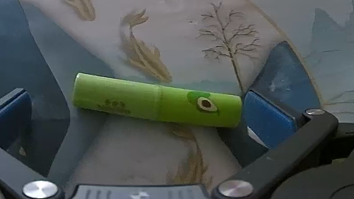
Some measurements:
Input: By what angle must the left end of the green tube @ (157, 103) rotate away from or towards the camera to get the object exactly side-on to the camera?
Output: turn it 6 degrees away from the camera
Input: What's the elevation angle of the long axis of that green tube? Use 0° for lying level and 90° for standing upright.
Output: 1 degree
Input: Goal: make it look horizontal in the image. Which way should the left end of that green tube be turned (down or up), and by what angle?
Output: turn it 9 degrees down
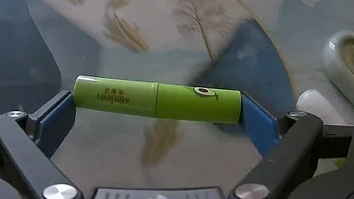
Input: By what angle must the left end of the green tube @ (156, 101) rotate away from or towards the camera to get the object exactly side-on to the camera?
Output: turn it 5 degrees towards the camera
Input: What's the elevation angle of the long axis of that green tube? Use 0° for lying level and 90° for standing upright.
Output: 8 degrees
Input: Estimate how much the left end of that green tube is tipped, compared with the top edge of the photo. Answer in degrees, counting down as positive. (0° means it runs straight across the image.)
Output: -6
